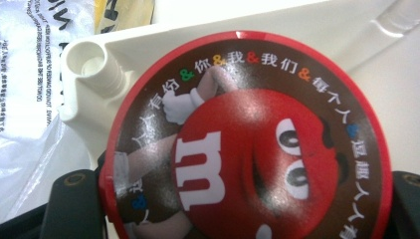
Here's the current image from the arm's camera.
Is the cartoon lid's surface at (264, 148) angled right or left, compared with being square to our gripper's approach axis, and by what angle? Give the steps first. Normal (right, down, forward): [-0.01, -0.11, -0.99]
Fingers: [-0.01, -0.31, 0.95]
Result: Left by 1°
